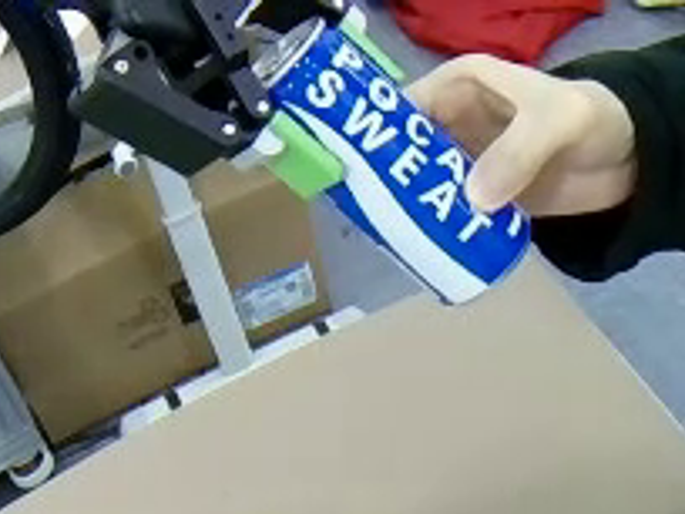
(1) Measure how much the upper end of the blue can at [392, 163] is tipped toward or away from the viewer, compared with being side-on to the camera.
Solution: Toward by 20°
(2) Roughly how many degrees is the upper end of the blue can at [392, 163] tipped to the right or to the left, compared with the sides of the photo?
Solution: Left by 36°
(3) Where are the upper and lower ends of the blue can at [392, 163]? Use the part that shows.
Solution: [300, 38] and [484, 291]
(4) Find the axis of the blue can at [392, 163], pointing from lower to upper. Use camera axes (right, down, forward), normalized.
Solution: (-0.57, -0.73, -0.37)
